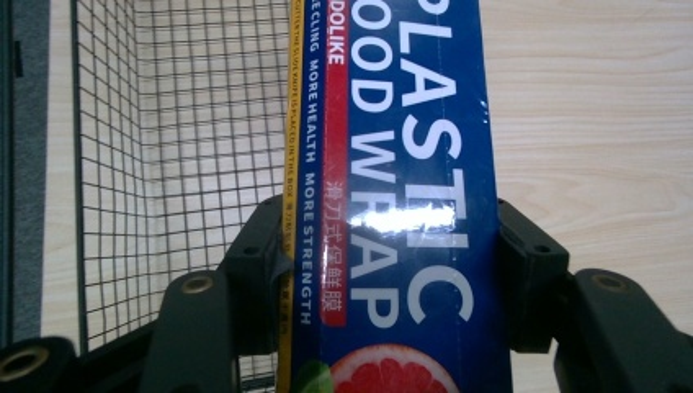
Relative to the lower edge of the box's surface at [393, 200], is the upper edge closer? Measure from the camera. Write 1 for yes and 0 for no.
0
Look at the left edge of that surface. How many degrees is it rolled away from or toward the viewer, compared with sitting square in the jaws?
Toward by 8 deg.
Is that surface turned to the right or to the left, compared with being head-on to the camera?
Right.
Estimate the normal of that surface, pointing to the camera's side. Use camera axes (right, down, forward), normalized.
(0.14, -0.24, -0.96)
